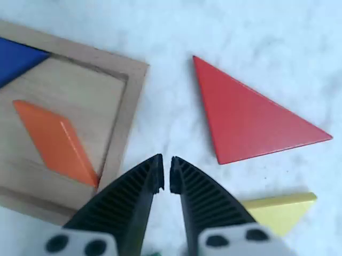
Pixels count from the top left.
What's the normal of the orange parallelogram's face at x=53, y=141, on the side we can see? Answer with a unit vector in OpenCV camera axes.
x=-0.19, y=0.23, z=-0.95
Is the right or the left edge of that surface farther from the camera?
left
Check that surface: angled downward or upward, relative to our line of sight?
down
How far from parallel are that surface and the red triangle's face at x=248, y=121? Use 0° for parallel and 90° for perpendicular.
7°
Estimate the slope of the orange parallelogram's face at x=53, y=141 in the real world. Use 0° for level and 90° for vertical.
6°
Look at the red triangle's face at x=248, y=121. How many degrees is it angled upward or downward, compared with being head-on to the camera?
9° down
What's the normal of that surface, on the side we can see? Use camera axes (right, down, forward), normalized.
x=-0.09, y=0.18, z=-0.98
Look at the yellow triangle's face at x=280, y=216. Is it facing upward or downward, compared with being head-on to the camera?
down
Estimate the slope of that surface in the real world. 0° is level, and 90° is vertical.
3°
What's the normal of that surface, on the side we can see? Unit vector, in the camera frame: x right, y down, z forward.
x=-0.07, y=0.24, z=-0.97
